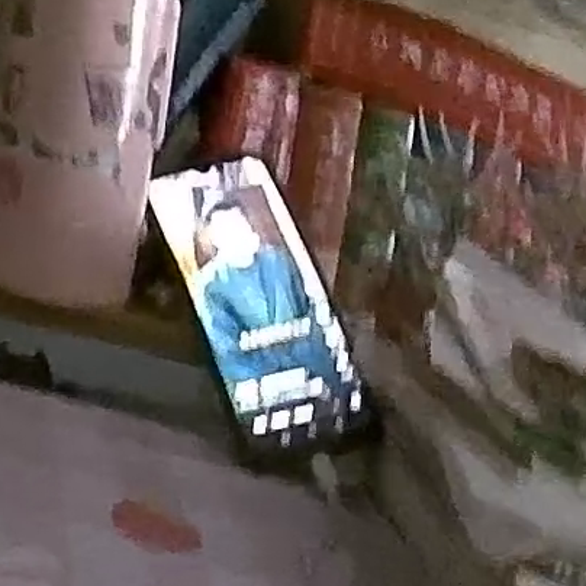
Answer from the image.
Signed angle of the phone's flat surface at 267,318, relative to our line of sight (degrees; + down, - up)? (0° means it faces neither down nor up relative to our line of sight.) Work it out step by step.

Normal (right, down, forward): [0.17, -0.49, -0.85]
Result: -28

